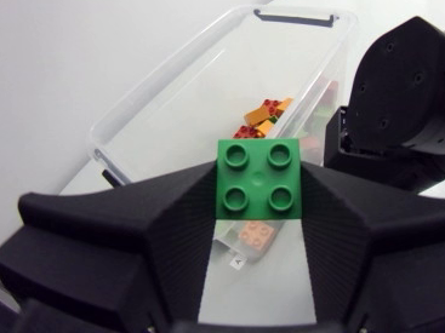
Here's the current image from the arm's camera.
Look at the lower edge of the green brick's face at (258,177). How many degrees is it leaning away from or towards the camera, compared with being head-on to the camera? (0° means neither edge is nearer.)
2° towards
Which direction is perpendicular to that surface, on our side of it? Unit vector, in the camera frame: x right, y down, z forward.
[-0.16, -0.08, -0.98]
